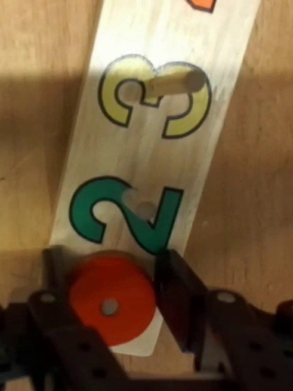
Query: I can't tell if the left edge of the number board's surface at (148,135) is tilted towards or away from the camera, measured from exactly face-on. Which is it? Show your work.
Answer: Normal (right, down, forward): [0.28, 0.20, -0.94]
Result: towards
